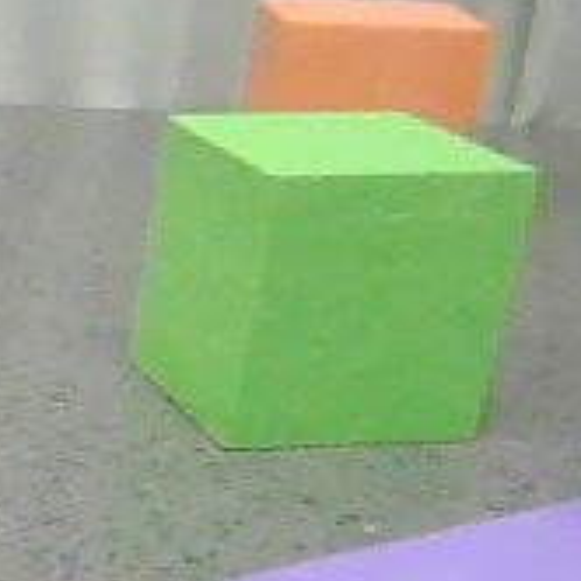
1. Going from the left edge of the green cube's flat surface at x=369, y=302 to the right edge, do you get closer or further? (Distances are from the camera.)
further
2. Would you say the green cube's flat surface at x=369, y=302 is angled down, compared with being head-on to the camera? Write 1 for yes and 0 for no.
1
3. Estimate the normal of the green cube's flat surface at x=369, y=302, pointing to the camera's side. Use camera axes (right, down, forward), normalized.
(0.42, 0.31, -0.85)
